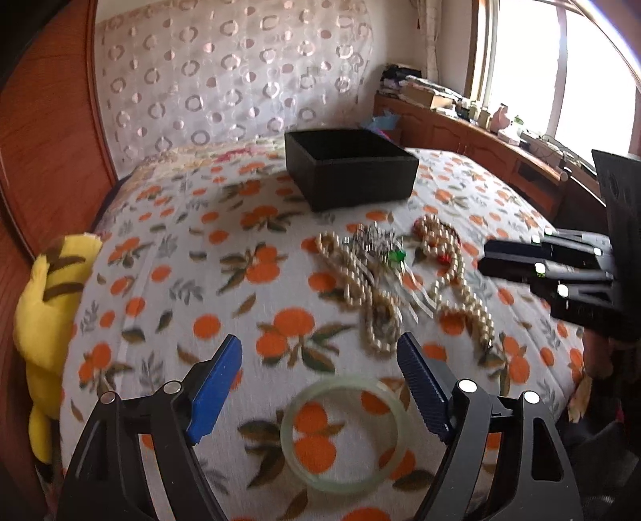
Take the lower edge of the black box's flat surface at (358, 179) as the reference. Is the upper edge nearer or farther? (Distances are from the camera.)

nearer

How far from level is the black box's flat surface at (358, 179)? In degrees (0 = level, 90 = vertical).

89°

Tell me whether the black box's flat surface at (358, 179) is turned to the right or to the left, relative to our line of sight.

to the right

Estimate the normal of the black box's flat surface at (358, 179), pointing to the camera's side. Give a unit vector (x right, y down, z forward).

x=0.33, y=0.68, z=-0.66

